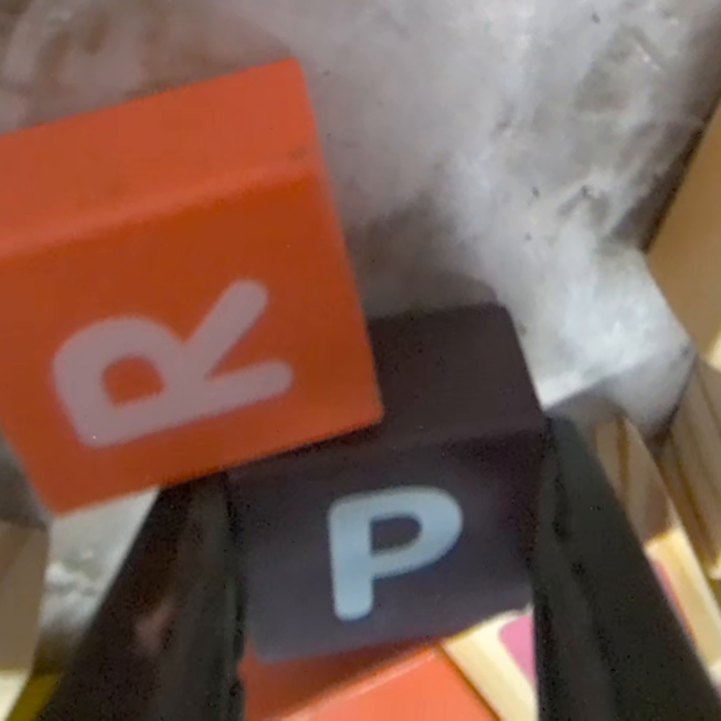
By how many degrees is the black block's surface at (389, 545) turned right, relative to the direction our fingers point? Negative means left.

9

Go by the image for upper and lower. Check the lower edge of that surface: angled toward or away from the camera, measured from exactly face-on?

Away.

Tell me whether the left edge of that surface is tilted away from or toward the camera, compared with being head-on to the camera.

Toward.

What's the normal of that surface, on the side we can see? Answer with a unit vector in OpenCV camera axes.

x=0.12, y=0.71, z=-0.69

